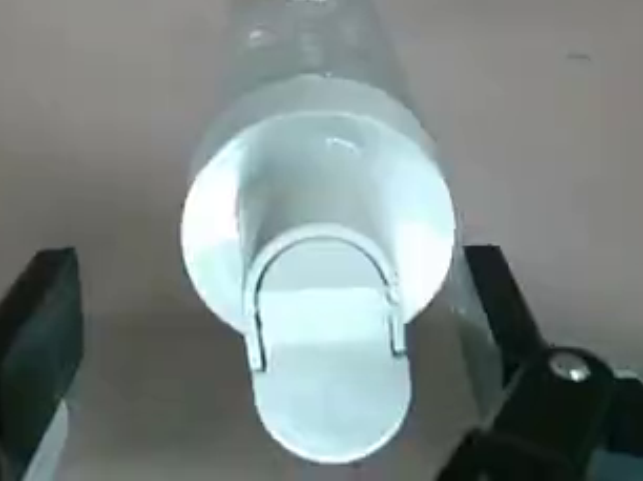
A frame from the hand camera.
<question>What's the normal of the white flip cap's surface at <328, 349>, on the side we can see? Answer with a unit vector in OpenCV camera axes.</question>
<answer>[0.03, 0.34, -0.94]</answer>
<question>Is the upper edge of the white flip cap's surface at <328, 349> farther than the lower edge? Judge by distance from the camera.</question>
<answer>no</answer>
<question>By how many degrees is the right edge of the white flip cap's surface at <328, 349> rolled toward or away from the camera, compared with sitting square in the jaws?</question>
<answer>2 degrees away</answer>
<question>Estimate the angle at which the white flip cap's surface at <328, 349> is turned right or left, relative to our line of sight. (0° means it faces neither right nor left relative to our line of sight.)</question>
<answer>3 degrees right</answer>
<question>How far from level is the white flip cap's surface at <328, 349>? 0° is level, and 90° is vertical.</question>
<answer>12 degrees</answer>
